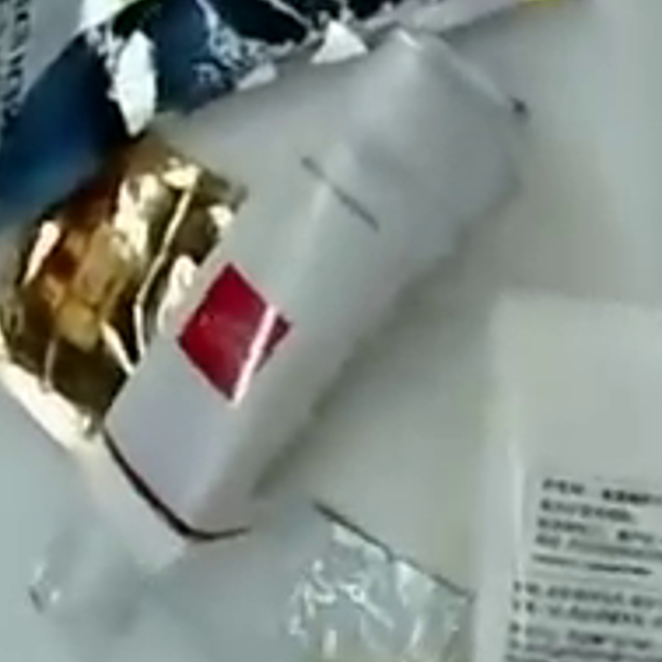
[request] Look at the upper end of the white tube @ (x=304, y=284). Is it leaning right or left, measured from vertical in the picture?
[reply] right
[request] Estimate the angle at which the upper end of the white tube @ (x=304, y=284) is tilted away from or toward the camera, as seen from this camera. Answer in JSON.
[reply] {"direction": "toward", "degrees": 7}
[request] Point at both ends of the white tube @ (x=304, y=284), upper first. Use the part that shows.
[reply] (x=486, y=76) and (x=144, y=509)
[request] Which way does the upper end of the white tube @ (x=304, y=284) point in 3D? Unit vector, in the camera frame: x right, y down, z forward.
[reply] (0.62, -0.77, -0.14)
